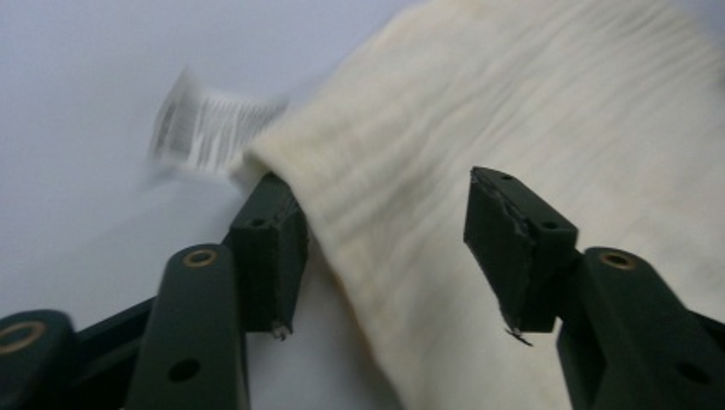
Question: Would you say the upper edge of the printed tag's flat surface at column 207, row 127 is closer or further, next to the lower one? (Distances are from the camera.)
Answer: Further

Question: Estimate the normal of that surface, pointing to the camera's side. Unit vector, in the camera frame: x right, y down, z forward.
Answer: x=0.30, y=-0.36, z=-0.89

